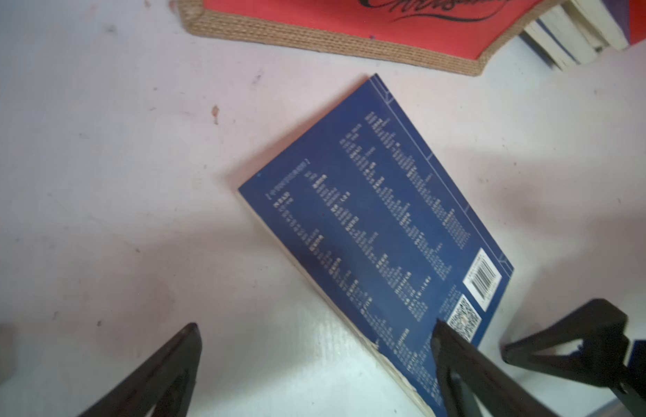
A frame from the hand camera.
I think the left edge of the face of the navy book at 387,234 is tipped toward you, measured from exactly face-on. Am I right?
yes
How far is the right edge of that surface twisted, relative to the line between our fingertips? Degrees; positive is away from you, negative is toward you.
22
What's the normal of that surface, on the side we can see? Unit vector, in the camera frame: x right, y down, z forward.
x=0.40, y=-0.12, z=-0.91
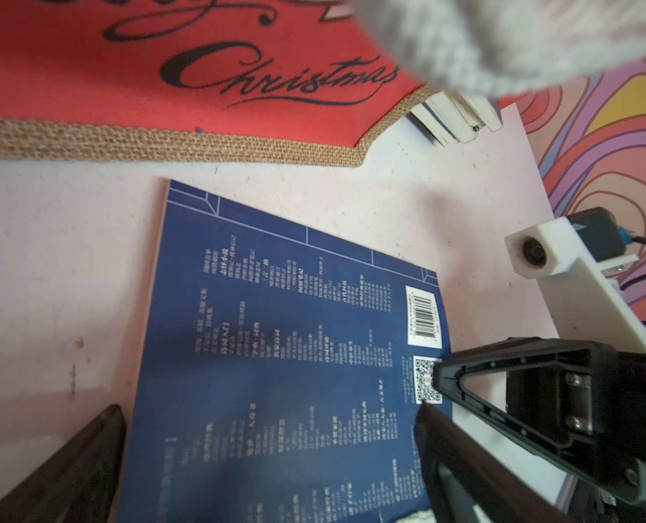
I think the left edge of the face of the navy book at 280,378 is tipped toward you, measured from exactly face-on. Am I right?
yes
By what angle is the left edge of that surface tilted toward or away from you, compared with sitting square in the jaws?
34° toward me
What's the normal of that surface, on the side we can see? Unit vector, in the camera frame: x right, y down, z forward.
x=0.70, y=-0.25, z=-0.67
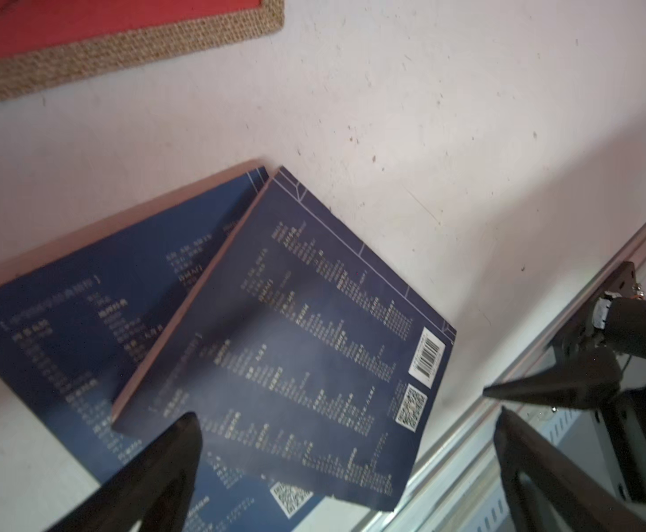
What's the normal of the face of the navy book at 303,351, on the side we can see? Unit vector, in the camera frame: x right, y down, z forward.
x=0.49, y=0.06, z=-0.87
